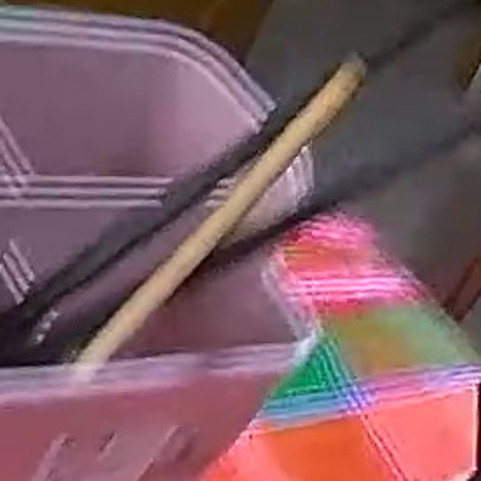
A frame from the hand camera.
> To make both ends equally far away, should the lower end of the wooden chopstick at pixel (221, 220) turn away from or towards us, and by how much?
turn it towards us by 18 deg
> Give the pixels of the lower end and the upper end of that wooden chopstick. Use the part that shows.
(80, 371) and (358, 67)
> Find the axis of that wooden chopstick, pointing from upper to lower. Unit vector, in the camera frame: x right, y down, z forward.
[-0.66, 0.69, 0.30]
